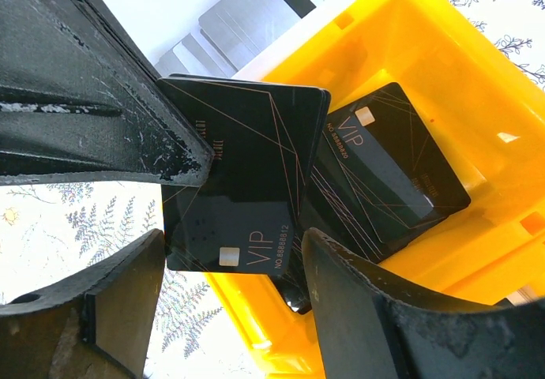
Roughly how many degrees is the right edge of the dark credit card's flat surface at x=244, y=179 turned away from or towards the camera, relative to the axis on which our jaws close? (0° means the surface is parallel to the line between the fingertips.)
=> away from the camera by 1 deg
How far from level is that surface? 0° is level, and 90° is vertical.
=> 42 deg
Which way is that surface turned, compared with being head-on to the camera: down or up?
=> down
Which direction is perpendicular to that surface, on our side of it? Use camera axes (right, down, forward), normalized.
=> (0.11, 0.48, -0.87)
